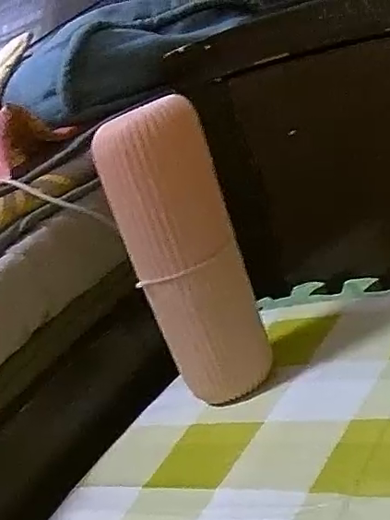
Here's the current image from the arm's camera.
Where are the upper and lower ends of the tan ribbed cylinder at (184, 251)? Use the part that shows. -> (138, 107) and (238, 396)
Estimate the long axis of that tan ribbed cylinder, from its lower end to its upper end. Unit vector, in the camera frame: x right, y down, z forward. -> (-0.35, -0.89, -0.28)
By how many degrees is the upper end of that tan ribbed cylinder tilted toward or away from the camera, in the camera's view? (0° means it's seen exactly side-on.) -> 16° toward
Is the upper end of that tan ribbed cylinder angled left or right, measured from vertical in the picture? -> left
